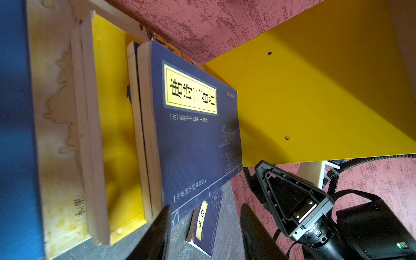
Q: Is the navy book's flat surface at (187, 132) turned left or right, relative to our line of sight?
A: Right
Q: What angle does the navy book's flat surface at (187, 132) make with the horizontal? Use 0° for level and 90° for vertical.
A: 8 deg
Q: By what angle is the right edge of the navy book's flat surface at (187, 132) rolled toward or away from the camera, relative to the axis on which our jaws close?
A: Away by 58 deg
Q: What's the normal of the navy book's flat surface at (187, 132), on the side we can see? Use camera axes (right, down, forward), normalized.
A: [0.86, -0.10, -0.50]
